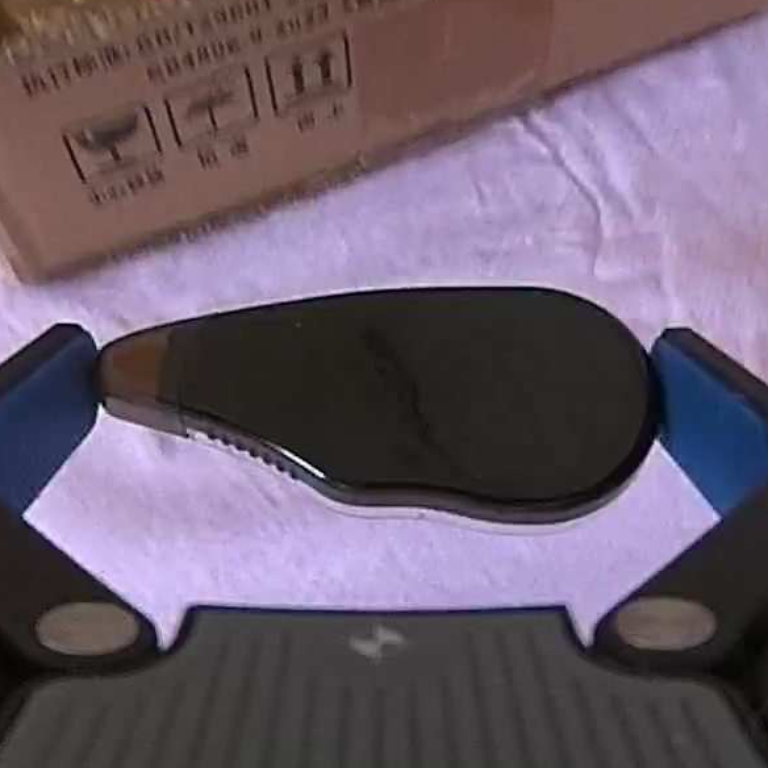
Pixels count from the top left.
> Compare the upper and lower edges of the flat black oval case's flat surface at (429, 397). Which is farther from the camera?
the upper edge
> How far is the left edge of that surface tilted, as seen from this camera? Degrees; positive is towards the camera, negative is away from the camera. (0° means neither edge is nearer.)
0
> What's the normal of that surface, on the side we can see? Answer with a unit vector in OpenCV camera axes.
x=-0.04, y=-0.52, z=-0.85
